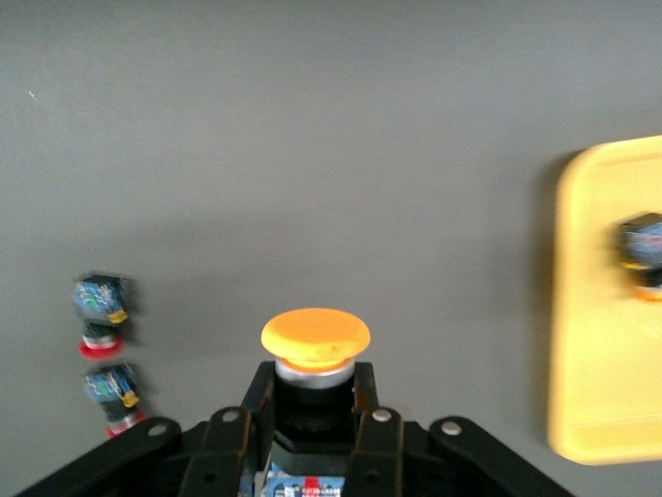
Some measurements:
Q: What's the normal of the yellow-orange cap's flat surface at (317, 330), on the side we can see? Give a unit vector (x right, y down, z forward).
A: (0.01, -0.95, -0.31)
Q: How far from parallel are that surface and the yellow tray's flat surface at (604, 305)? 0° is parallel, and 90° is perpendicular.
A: 89°
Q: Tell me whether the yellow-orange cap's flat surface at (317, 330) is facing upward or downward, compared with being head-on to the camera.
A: upward
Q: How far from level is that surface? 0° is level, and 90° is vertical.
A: 89°
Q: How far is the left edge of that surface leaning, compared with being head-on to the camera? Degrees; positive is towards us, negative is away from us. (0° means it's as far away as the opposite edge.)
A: 0
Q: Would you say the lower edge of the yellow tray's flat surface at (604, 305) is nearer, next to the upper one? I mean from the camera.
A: no
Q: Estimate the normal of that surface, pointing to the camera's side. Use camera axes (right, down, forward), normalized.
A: (-0.02, 0.33, -0.94)
